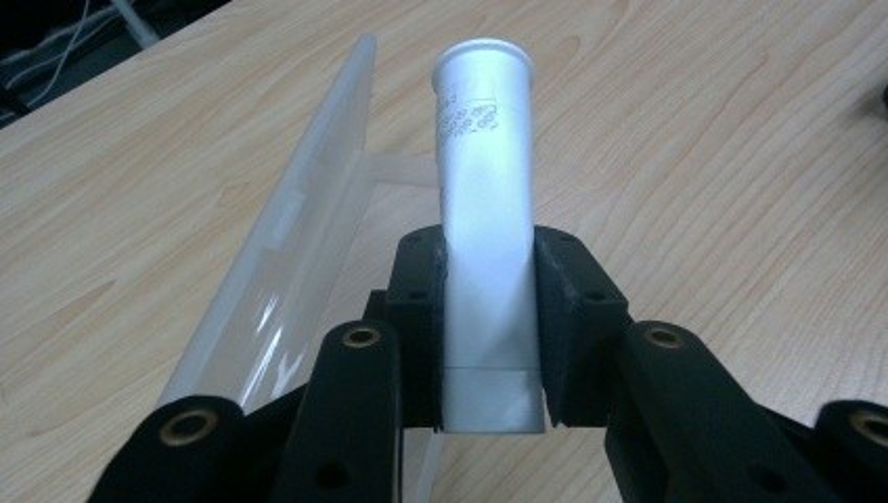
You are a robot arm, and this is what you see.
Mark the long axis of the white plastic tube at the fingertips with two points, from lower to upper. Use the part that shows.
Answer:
(491, 433) and (488, 39)
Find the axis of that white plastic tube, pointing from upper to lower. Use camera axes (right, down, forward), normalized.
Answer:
[-0.02, 0.97, -0.25]
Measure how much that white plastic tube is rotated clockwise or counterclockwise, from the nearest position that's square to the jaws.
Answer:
1 degree clockwise
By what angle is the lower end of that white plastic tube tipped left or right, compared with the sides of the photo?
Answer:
0 degrees
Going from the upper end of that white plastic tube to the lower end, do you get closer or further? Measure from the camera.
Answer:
closer
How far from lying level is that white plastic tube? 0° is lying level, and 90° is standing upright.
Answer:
16 degrees
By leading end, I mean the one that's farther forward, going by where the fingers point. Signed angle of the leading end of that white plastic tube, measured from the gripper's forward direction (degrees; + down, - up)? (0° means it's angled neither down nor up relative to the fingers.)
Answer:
-58
